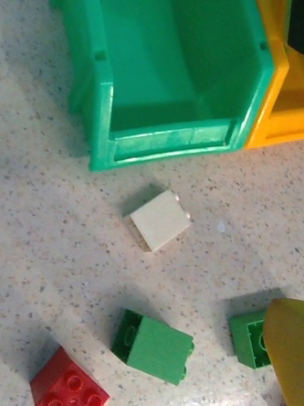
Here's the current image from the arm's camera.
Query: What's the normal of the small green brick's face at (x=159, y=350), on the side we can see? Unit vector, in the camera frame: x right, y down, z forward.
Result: [0.40, -0.13, -0.91]
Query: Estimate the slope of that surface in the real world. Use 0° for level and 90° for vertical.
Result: 1 deg.
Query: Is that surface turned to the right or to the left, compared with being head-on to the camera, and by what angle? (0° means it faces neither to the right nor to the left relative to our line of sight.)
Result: Right by 25 deg.
